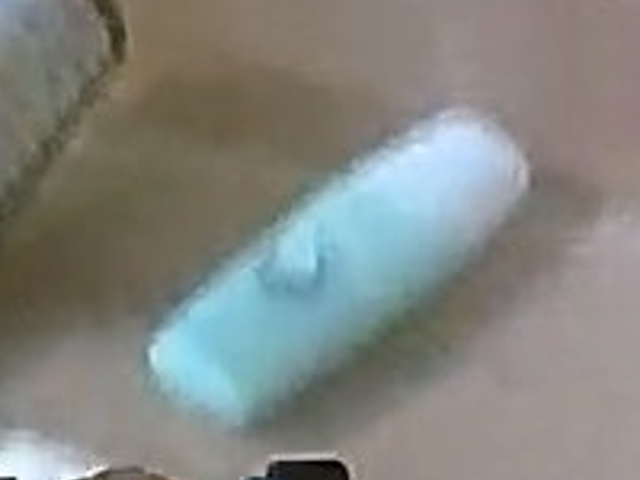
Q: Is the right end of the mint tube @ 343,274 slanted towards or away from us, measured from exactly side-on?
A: away
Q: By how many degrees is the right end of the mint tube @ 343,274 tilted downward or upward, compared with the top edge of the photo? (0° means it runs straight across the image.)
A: up by 40°
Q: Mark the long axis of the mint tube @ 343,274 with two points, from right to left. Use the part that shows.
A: 509,135 and 175,411
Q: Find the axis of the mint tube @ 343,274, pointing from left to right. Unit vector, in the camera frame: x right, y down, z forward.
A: (0.67, -0.54, 0.51)
